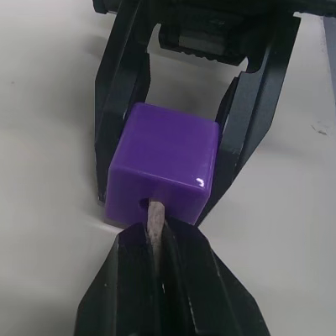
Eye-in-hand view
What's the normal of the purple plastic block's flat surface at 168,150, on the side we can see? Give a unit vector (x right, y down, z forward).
(0.17, -0.57, -0.80)

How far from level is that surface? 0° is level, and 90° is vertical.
4 deg

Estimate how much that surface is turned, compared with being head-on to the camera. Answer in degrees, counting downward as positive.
-39

